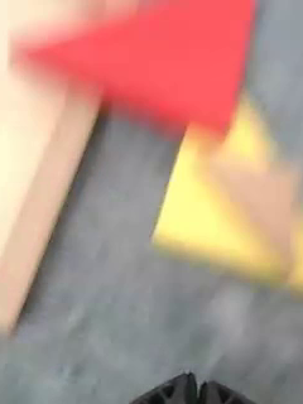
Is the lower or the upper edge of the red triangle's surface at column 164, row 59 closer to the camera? the lower edge
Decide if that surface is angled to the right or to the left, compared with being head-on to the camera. to the right
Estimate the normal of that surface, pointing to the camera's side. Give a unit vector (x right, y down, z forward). [0.19, -0.41, -0.89]
